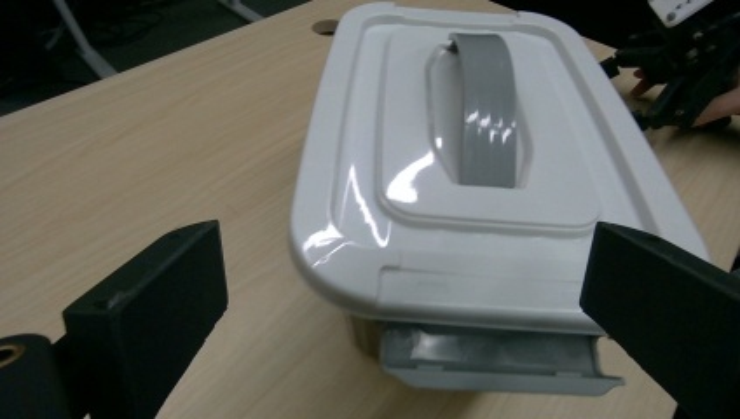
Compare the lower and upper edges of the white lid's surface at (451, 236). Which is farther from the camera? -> Upper.
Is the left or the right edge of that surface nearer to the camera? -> Left.
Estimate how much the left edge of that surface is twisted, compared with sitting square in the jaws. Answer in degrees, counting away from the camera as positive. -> -4
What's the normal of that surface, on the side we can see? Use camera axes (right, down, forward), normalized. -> (0.07, -0.63, -0.77)
